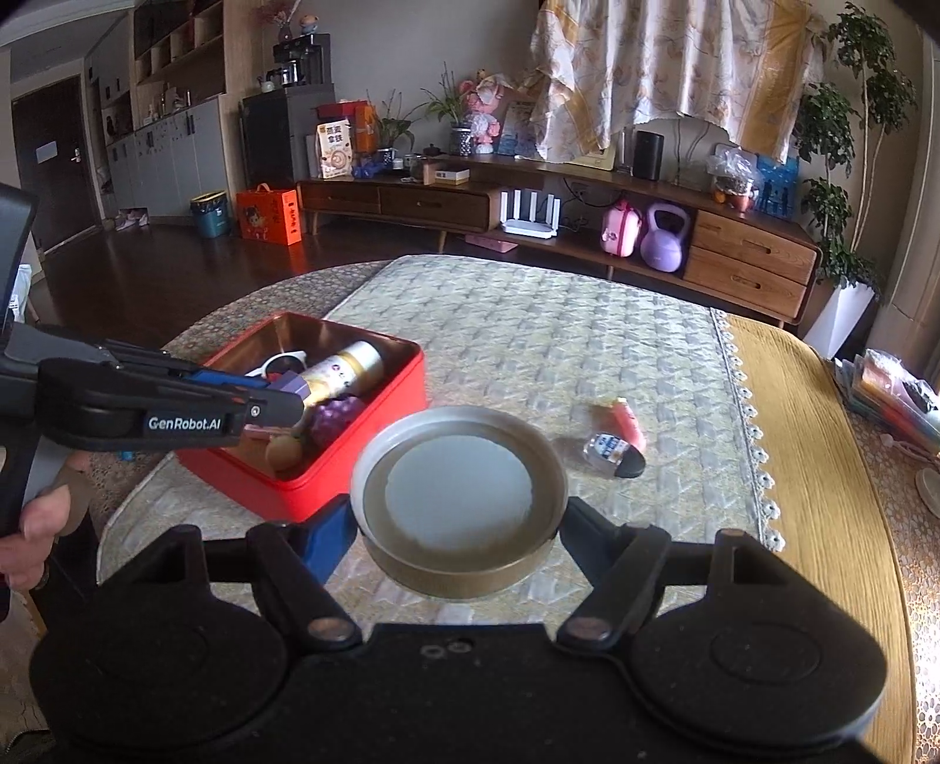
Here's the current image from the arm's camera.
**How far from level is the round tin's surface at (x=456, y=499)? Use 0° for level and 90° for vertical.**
7 degrees

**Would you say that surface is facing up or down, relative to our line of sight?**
up

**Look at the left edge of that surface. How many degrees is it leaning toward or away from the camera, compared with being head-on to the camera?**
away by 3 degrees

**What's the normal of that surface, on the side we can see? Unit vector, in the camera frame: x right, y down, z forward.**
[-0.03, -0.74, -0.68]

